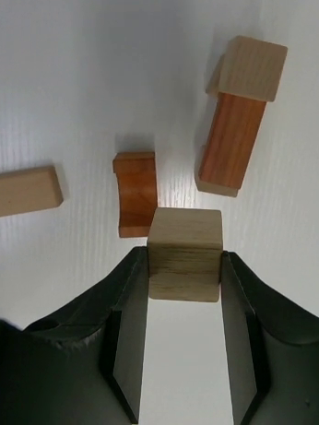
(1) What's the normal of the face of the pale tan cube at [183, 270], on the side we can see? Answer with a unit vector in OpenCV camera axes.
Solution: [-0.13, 0.43, -0.89]
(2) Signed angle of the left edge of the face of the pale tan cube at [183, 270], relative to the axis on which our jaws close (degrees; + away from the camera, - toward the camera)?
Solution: 4
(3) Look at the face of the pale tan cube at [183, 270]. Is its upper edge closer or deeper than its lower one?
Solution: Closer
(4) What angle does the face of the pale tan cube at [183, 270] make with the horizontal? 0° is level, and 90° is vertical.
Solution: 10 degrees
